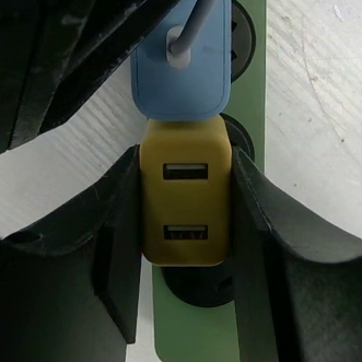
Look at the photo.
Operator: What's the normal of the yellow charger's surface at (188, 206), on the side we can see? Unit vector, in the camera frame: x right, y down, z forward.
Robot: [-0.01, 0.28, -0.96]
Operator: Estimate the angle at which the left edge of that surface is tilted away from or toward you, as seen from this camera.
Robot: 1 degree toward.
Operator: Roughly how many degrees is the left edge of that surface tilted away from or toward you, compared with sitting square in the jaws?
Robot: 1 degree toward.
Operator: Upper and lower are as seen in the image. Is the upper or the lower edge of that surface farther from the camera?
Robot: Lower.
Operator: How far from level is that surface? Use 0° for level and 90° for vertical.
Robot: 3 degrees.
